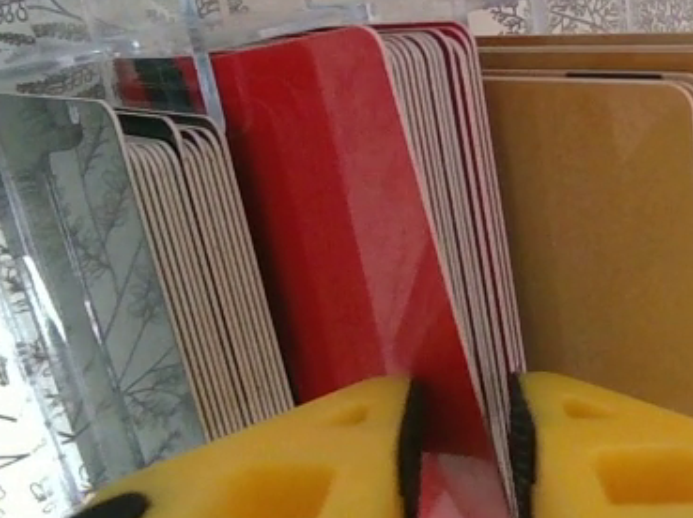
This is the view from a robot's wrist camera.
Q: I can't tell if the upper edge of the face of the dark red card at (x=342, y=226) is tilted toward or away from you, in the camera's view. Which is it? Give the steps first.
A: Normal (right, down, forward): x=-0.61, y=0.40, z=-0.69
Result: toward me
